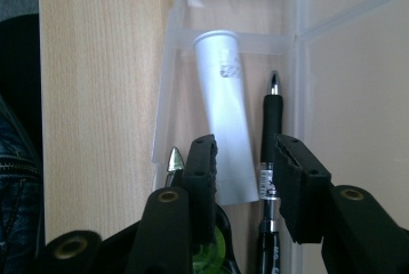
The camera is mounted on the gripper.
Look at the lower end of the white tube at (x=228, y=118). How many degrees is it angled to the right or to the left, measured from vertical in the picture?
10 deg to the right
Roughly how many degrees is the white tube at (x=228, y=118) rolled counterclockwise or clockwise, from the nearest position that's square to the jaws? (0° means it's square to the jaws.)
10 deg counterclockwise
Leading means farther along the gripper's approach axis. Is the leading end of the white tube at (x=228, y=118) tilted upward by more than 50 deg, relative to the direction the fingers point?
yes
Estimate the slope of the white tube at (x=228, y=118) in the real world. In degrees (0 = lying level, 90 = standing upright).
9 deg
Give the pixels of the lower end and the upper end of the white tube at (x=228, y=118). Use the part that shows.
(x=242, y=203) and (x=213, y=30)
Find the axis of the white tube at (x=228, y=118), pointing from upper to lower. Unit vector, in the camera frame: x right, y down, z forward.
x=0.17, y=0.99, z=0.02
